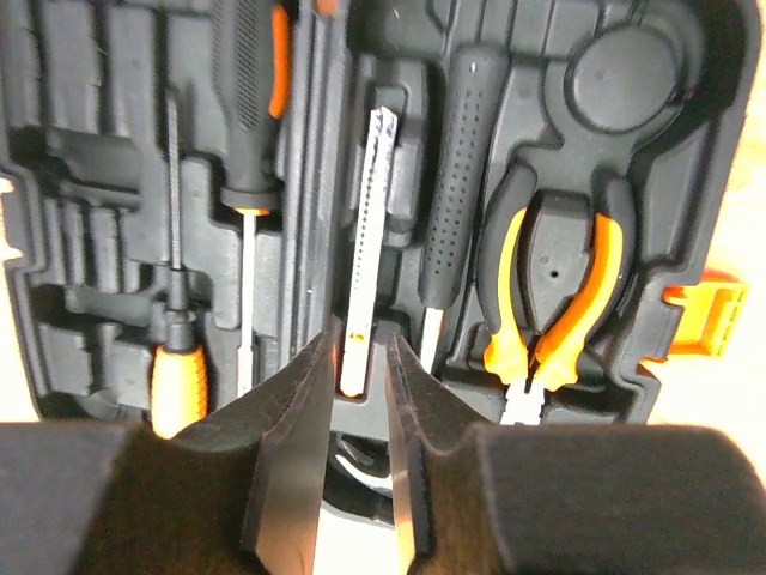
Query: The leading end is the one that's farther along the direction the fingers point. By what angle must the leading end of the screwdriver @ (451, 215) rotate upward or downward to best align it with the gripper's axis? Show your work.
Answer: Ends: upper (483, 43); lower (423, 370)
Axis, lower to upper (right, down, forward): [0.13, -0.93, -0.34]
Fingers: [0.00, -0.77, 0.64]
Result: turn it downward by 60°
